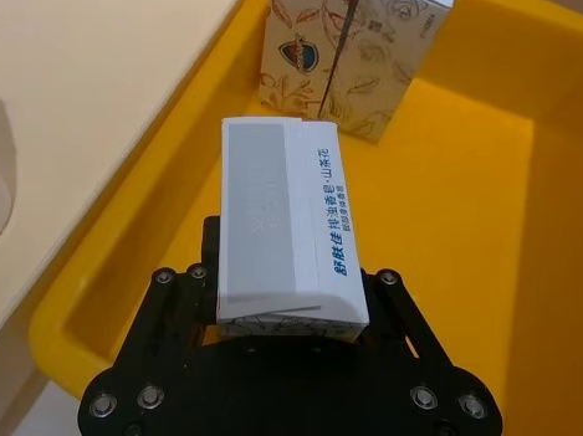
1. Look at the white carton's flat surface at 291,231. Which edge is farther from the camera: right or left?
The right edge
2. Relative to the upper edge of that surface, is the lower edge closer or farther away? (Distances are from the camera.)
Closer
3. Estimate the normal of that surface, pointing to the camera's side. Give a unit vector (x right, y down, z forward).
[0.13, -0.52, -0.84]
